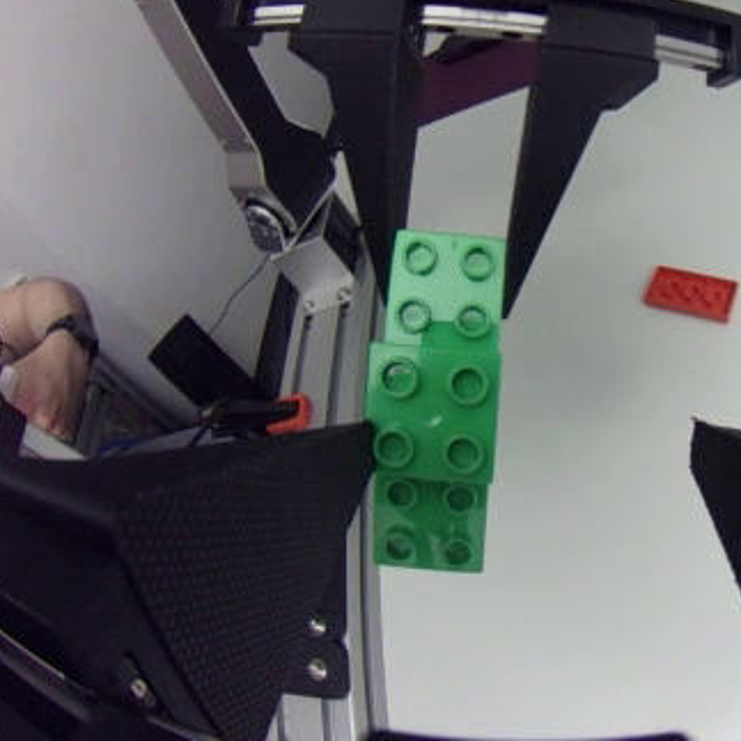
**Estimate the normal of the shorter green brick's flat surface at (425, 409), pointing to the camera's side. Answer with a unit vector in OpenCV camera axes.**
[-0.10, -0.05, -0.99]

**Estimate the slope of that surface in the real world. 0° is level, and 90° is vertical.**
40°

